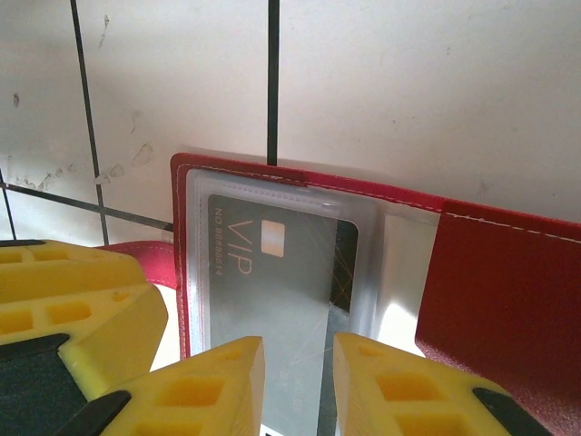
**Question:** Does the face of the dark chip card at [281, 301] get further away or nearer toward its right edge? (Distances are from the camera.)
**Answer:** Nearer

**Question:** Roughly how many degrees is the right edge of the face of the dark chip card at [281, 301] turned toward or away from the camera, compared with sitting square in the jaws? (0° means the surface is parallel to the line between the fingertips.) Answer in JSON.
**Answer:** {"direction": "toward", "degrees": 30}

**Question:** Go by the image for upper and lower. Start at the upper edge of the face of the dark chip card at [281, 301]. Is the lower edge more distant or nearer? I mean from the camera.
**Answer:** More distant

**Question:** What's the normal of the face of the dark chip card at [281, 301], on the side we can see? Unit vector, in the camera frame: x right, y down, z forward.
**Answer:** [-0.50, 0.22, -0.84]

